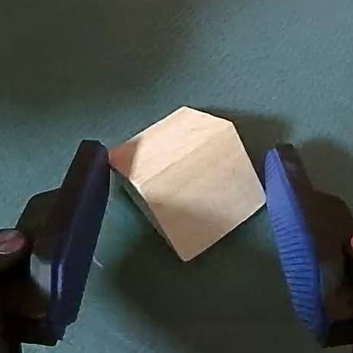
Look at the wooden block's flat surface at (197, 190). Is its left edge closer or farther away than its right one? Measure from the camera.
closer
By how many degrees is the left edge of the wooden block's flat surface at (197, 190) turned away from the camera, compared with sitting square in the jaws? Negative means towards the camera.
-22
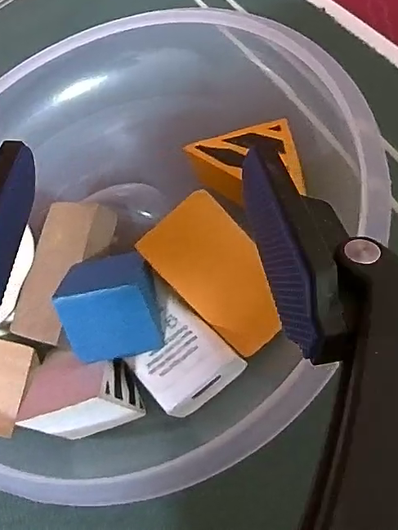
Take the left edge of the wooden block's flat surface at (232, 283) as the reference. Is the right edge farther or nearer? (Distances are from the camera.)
farther
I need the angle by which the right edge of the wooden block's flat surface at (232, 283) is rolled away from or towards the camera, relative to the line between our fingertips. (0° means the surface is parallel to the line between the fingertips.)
1° towards the camera
